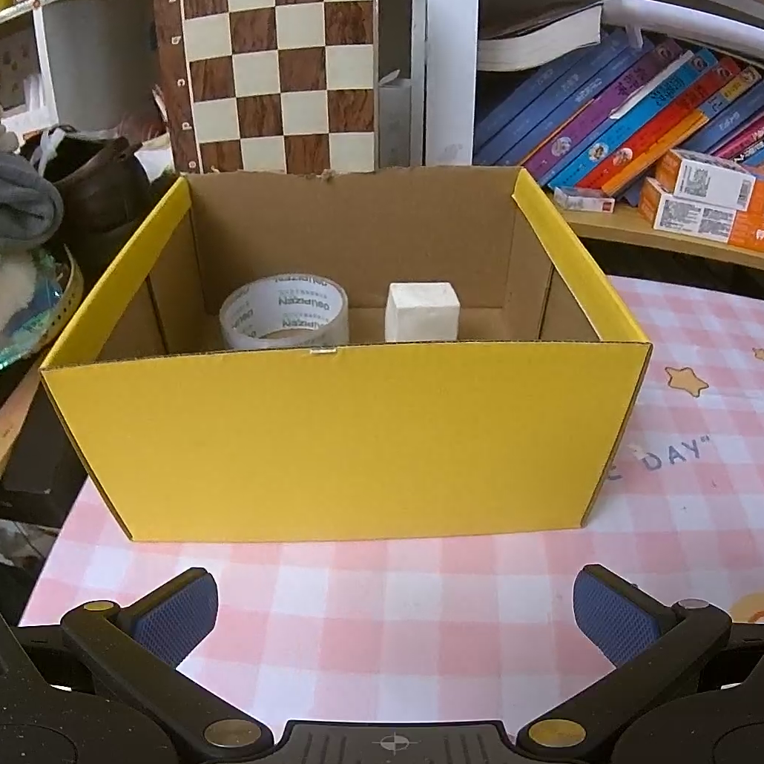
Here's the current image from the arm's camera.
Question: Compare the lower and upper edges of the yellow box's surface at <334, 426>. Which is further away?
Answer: lower

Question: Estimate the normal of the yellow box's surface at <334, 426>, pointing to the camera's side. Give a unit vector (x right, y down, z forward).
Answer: (0.03, 0.64, -0.77)

